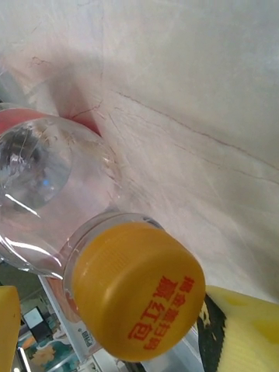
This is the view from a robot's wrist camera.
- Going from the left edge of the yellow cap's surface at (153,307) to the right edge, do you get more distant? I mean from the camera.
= Yes.
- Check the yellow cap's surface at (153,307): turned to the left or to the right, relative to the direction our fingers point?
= Right.
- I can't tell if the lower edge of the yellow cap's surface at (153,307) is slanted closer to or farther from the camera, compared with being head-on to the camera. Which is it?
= Farther.
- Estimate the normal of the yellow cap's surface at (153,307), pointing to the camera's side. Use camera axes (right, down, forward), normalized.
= (0.44, 0.26, -0.86)
